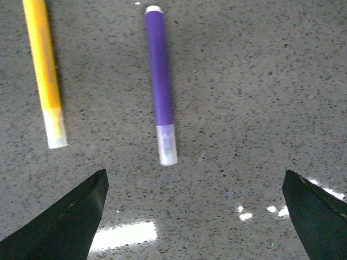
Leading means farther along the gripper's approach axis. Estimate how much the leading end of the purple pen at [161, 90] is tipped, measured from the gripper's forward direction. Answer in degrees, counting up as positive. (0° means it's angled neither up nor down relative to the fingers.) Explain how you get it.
Ends: upper [153, 5]; lower [169, 165]
Axis, lower to upper (right, down, forward): [-0.09, -0.99, -0.08]
Fingers: [0.00, -0.49, 0.87]
Result: 66
